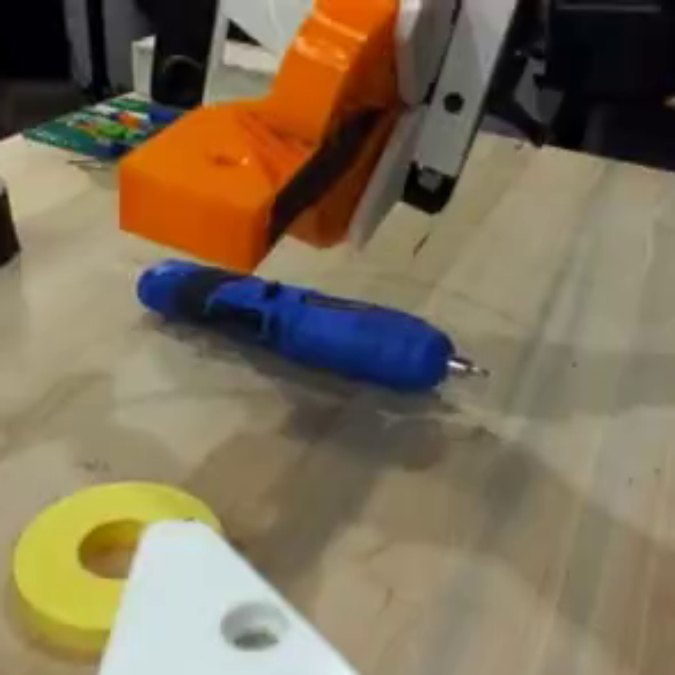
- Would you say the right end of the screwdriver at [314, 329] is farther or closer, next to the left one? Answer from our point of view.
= closer
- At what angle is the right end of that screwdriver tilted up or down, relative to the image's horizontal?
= down by 16°
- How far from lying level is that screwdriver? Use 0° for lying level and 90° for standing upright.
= 1°
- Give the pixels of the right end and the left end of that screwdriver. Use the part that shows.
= [484, 377] and [139, 278]
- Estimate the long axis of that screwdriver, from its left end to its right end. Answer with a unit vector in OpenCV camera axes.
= [0.91, 0.26, -0.34]
